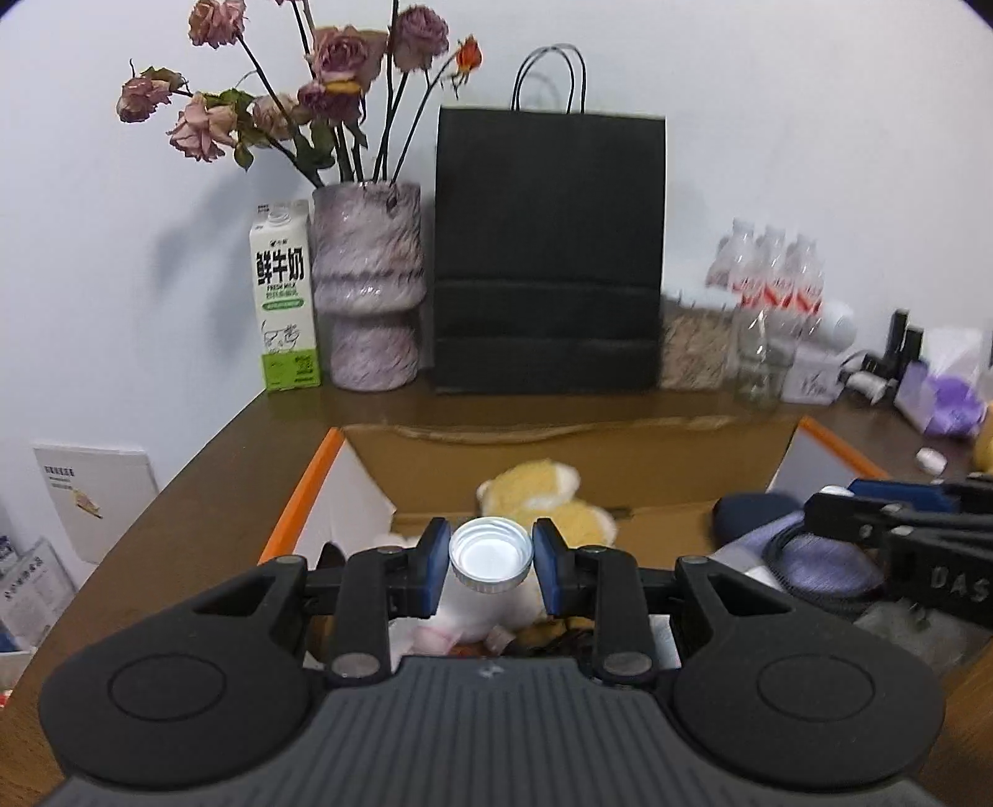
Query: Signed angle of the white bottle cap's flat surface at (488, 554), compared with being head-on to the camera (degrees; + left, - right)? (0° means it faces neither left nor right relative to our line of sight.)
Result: 0
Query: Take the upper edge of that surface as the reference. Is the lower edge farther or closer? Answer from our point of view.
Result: closer
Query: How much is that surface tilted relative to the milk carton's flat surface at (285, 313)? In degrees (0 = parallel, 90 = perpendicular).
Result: 72 degrees
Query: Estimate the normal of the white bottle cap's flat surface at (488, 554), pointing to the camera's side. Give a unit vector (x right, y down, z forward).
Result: (0.01, -0.77, -0.63)
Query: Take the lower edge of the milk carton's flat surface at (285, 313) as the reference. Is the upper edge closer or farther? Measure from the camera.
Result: closer
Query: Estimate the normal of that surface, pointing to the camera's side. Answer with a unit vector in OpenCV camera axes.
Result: (0.27, 0.34, -0.90)
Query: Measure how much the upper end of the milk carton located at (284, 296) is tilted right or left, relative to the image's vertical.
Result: 6 degrees left
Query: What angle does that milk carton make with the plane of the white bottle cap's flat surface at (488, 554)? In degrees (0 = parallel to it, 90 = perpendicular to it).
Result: 71 degrees
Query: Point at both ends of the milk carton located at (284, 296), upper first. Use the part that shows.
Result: (276, 202) and (297, 388)
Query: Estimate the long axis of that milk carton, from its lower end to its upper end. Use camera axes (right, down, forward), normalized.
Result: (-0.03, -0.93, -0.35)
